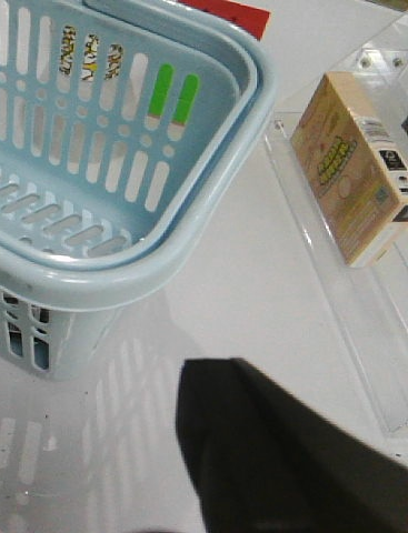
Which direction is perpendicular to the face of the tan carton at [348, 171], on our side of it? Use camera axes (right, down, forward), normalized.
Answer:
x=-0.93, y=0.02, z=-0.36
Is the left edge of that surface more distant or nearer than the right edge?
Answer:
more distant
